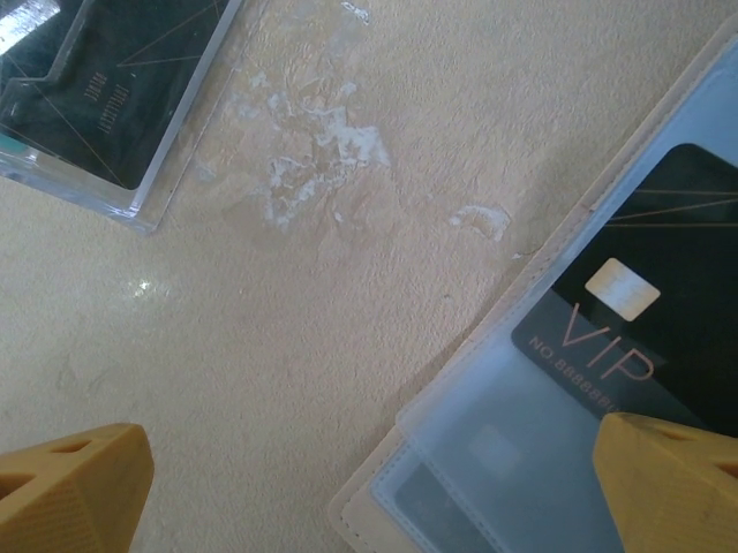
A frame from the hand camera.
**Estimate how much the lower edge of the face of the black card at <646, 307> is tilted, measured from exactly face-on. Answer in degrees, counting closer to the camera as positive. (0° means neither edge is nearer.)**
5

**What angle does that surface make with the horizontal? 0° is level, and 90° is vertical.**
2°

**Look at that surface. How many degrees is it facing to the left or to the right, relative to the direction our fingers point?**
left by 21°

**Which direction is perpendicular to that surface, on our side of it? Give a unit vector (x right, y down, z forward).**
x=-0.29, y=-0.14, z=-0.94

